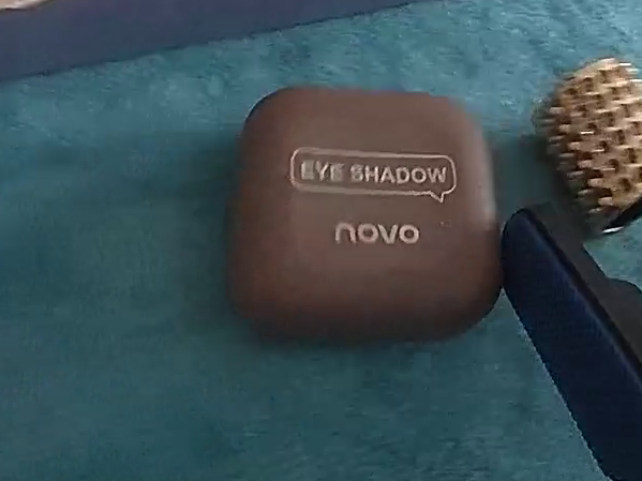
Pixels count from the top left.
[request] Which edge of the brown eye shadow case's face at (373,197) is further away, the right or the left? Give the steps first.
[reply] Normal (right, down, forward): [0.11, -0.34, -0.93]
Result: right
